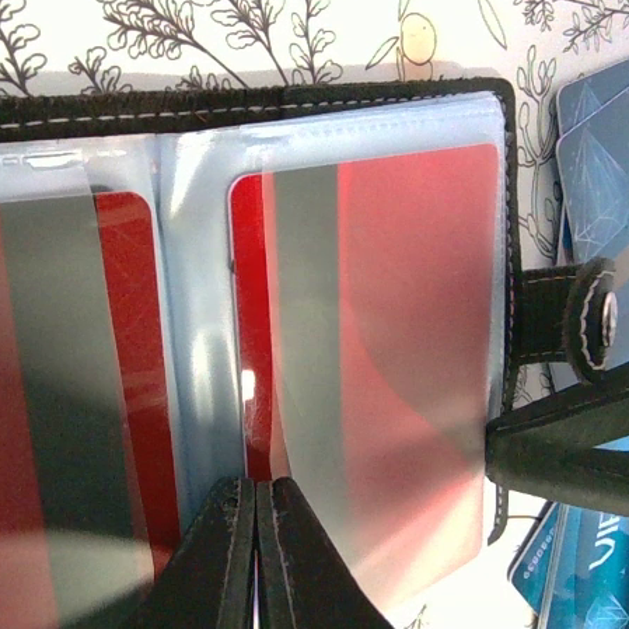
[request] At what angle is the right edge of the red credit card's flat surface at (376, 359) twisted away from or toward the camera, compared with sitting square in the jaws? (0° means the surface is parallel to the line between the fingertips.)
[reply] 33° away from the camera
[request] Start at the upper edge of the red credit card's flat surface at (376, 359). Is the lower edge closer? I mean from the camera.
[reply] No
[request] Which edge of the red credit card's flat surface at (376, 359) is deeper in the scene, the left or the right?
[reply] The right edge
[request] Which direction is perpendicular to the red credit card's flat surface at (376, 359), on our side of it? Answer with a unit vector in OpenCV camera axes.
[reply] (0.62, 0.22, -0.76)
